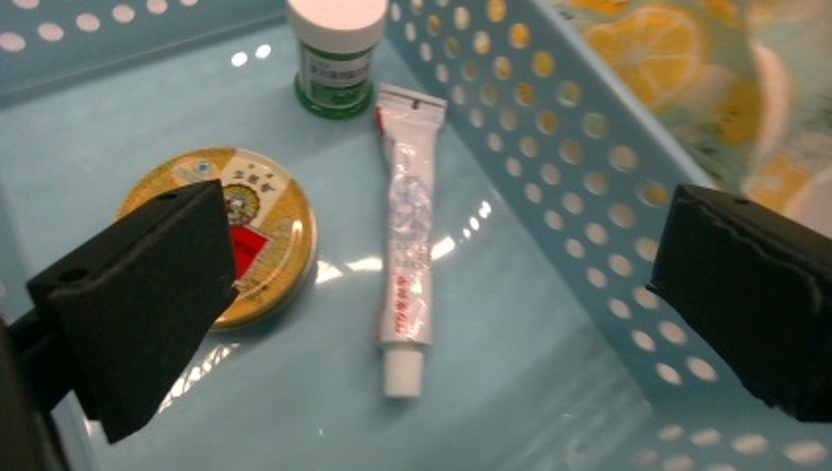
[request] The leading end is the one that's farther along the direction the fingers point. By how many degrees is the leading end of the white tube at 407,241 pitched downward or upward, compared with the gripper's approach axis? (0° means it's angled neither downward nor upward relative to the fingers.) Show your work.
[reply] Ends: upper 411,85; lower 403,397
Axis, lower to upper (right, down, forward): (0.01, -0.89, 0.46)
Fingers: (0.00, -0.30, 0.95)
Result: 45 degrees up.
